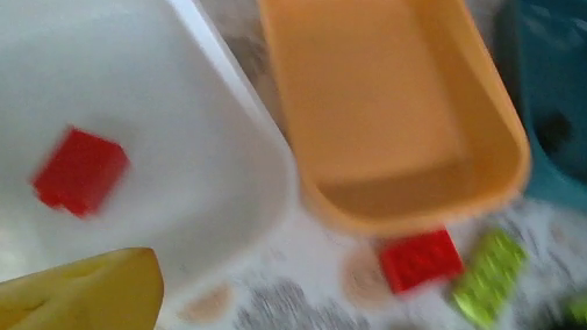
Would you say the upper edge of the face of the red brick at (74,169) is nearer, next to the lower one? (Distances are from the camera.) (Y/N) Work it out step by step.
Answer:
Normal (right, down, forward): (0.11, -0.37, -0.92)
Result: N
